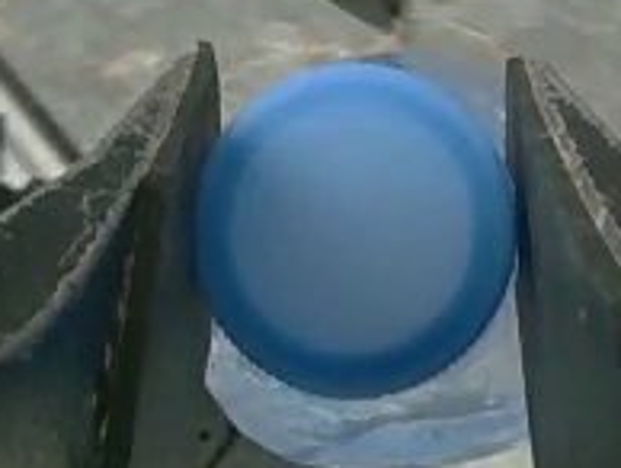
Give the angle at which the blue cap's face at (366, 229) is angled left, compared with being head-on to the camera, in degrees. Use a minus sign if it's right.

3

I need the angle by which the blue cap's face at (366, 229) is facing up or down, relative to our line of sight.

6° up

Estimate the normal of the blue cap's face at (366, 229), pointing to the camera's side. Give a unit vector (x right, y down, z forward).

(-0.09, -0.11, -0.99)

